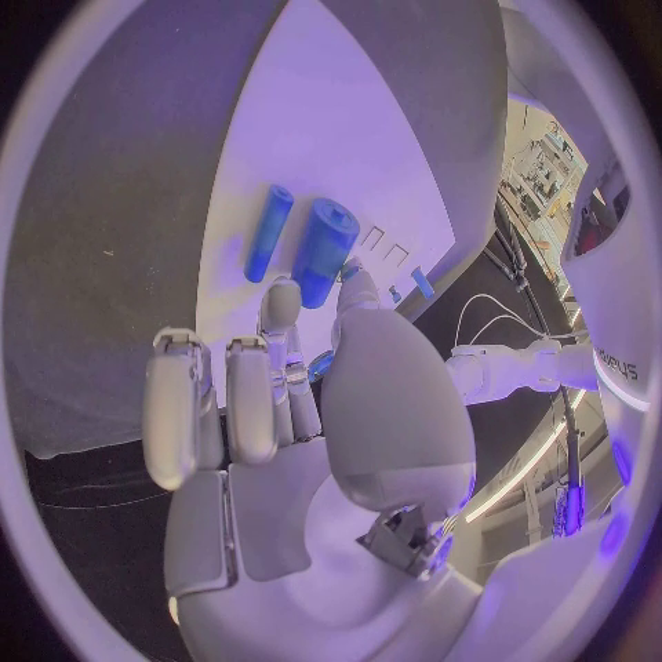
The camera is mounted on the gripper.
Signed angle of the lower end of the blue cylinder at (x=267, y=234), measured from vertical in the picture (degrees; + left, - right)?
20

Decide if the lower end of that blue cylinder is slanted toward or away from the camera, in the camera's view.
away from the camera

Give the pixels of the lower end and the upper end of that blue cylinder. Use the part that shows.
(x=251, y=281) and (x=285, y=188)

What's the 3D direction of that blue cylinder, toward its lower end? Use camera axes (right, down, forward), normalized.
x=-0.56, y=0.57, z=0.60

